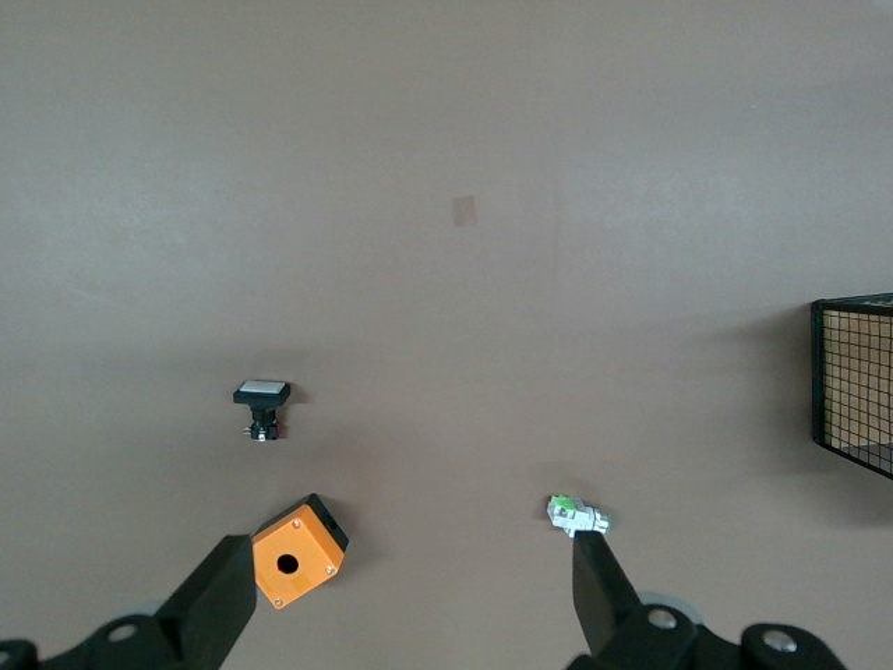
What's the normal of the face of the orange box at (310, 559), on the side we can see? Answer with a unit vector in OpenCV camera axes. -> [-0.07, 0.15, -0.99]
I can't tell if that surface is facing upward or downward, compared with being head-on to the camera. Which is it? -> down
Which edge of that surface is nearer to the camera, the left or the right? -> right
